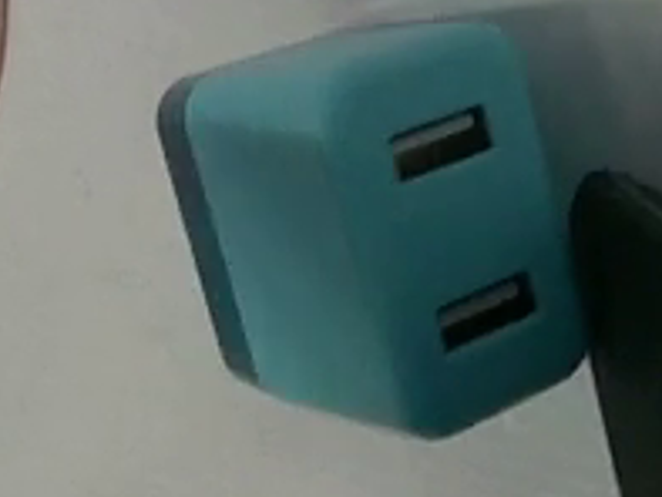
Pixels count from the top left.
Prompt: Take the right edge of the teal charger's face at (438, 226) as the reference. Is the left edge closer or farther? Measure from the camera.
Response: Closer.

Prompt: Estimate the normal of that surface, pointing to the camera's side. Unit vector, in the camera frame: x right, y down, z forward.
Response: (0.32, 0.07, -0.94)

